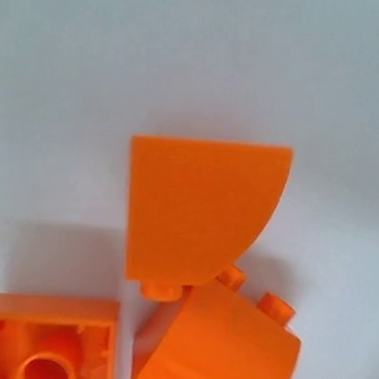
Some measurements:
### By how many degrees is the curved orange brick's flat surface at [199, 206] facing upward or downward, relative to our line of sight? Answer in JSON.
{"direction": "down", "degrees": 7}

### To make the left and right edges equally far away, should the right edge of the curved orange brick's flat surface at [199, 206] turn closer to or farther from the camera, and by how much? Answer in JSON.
{"turn": "closer", "degrees": 3}

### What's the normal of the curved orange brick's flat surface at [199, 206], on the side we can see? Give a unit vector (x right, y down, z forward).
x=0.03, y=0.08, z=-1.00

